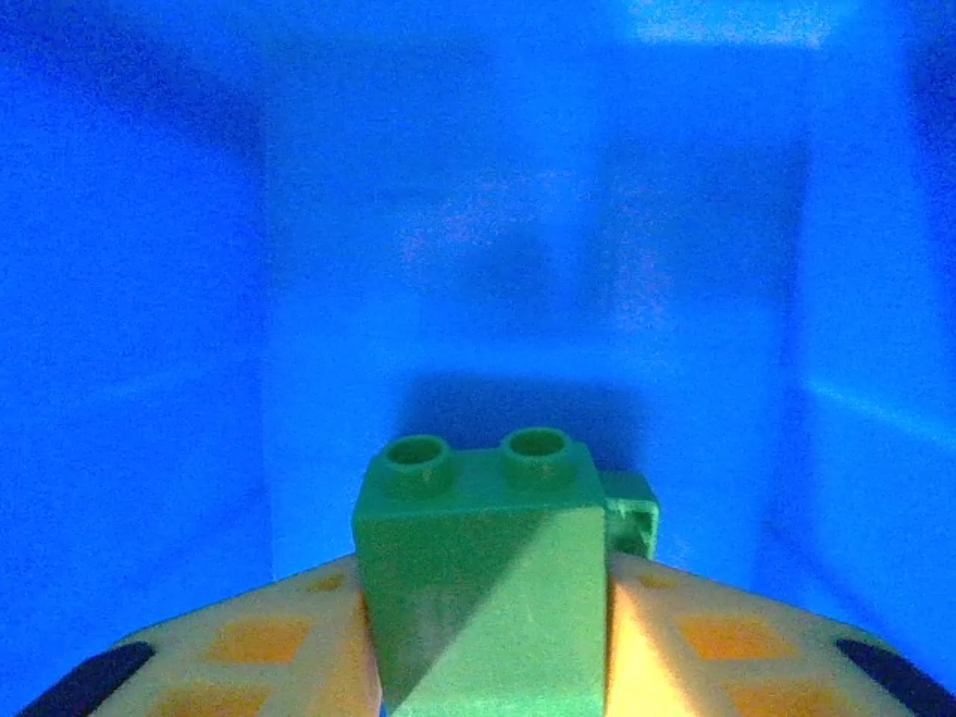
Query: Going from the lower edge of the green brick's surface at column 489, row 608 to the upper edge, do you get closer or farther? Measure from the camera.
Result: closer
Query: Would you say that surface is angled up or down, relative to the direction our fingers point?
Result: up
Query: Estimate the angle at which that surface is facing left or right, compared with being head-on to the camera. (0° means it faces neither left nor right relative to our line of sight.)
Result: 1° right
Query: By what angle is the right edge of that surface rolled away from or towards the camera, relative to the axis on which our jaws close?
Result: 0°
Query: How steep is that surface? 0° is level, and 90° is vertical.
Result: 7°
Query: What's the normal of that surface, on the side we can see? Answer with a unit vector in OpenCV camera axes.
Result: [-0.01, 0.26, -0.97]
